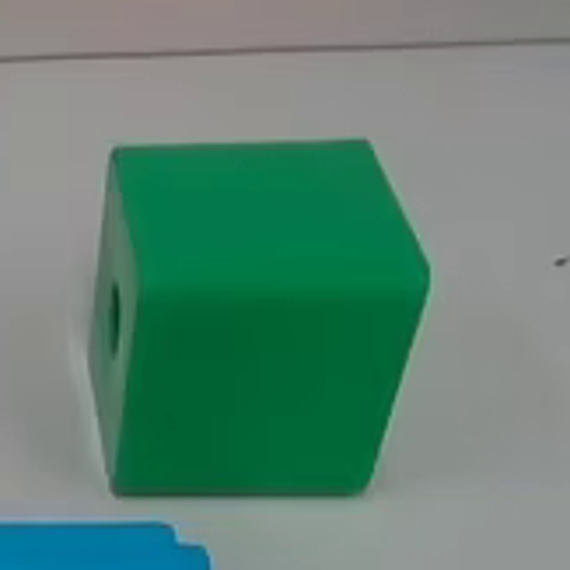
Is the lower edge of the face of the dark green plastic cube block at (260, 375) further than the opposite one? Yes
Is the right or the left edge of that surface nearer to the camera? Left
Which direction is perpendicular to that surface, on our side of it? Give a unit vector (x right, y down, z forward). x=0.20, y=0.51, z=-0.84
